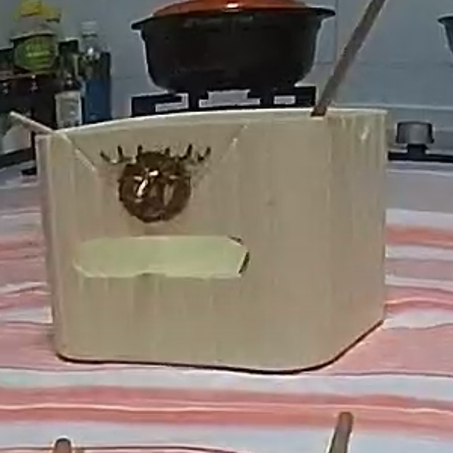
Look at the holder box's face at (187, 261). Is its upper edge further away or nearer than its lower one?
nearer
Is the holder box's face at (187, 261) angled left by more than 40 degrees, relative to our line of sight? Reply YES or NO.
NO
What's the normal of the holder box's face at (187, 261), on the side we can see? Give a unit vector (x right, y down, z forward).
[-0.43, 0.17, -0.89]
